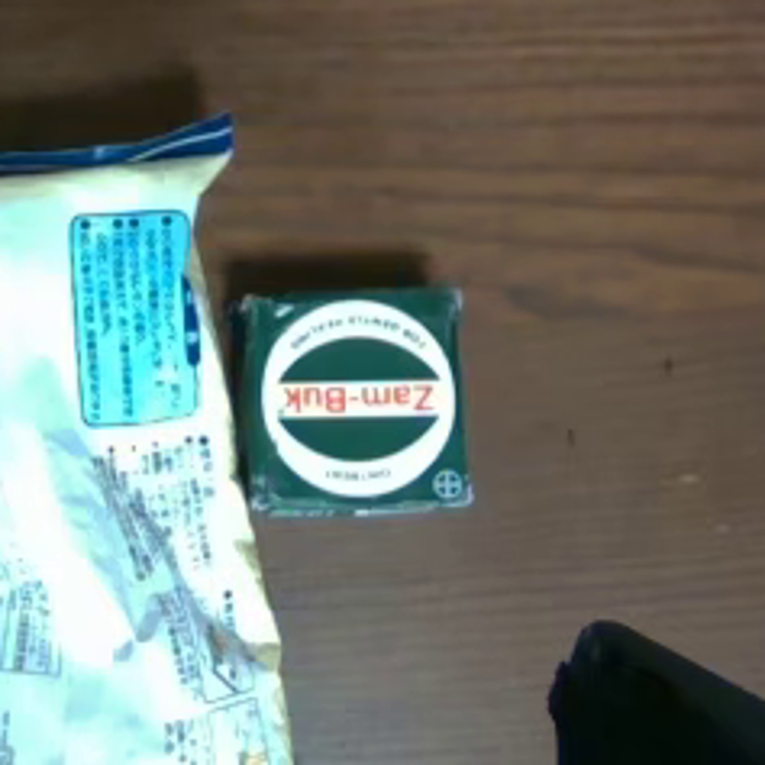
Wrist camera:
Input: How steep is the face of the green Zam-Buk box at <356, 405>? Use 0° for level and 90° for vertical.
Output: 2°
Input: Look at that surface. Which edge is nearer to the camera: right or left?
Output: Left
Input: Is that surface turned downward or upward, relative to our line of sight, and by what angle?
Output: 0°
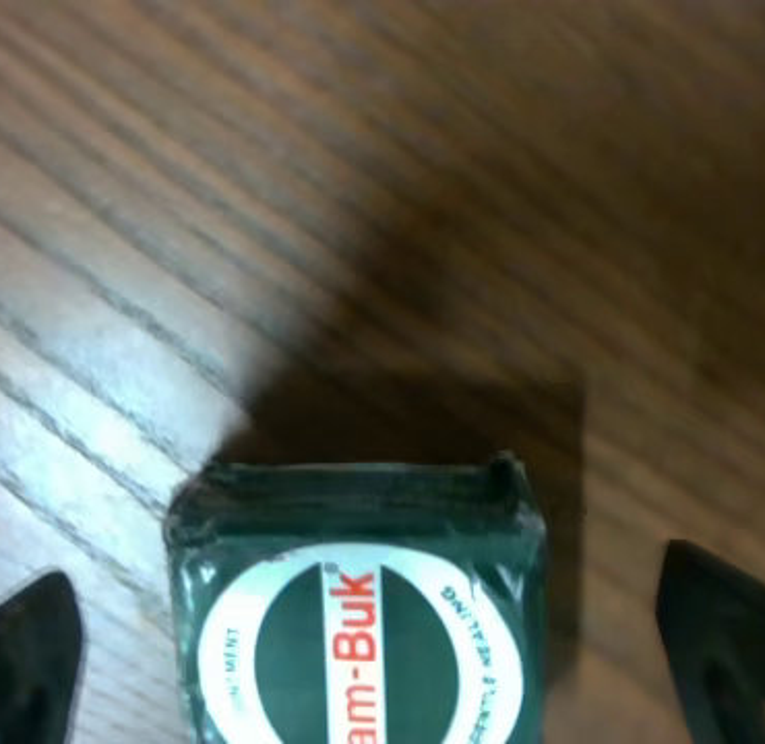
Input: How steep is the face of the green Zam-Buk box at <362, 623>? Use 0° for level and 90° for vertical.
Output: 1°
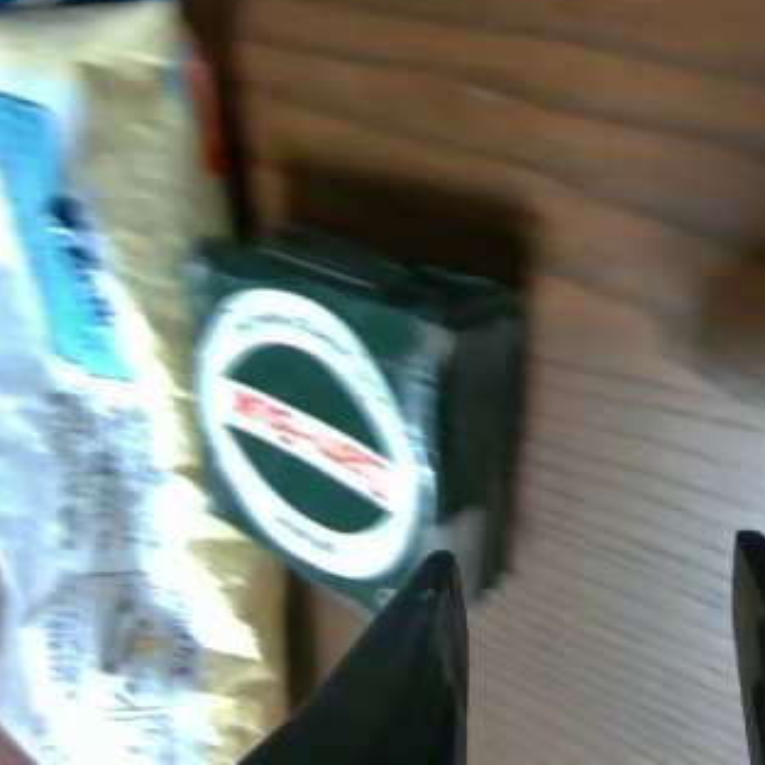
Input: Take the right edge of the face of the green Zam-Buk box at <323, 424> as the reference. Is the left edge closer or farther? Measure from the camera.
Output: Farther
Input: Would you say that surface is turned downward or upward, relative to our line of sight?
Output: Down
